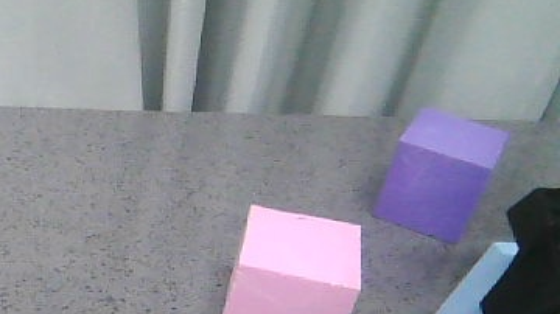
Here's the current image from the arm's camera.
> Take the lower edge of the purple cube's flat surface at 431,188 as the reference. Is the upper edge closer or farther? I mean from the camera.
closer
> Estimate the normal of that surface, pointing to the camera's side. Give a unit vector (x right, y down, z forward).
x=-0.35, y=0.39, z=-0.85
